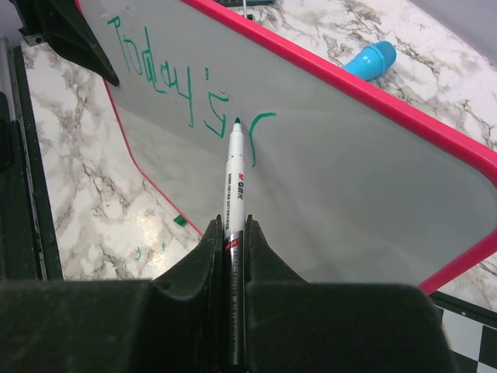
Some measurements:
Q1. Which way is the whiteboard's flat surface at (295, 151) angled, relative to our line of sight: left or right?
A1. left

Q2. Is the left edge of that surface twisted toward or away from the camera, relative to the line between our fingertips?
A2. away from the camera

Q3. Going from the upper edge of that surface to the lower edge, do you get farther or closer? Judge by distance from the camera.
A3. farther

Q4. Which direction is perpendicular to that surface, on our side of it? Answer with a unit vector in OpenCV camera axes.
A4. (-0.72, 0.51, -0.47)

